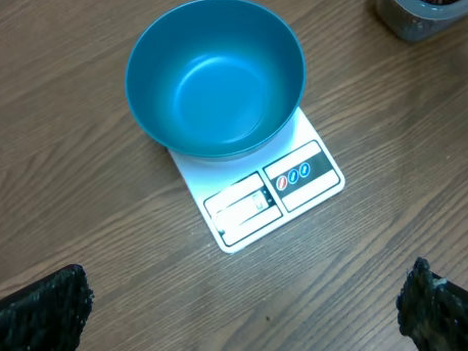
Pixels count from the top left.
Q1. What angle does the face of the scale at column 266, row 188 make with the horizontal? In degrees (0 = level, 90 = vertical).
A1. 5 deg

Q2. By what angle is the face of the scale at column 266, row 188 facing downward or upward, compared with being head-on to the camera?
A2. up by 9 deg

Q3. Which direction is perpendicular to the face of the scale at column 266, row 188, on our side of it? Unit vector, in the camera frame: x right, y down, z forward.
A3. x=-0.06, y=-0.20, z=-0.98

